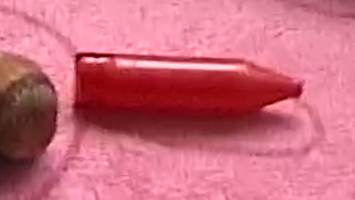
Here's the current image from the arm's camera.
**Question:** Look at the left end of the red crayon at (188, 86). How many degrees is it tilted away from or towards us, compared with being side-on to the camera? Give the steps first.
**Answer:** Ends: left (74, 80); right (302, 90)
Axis, right to left (right, down, forward): (-0.99, -0.04, -0.10)
Result: 6° towards.

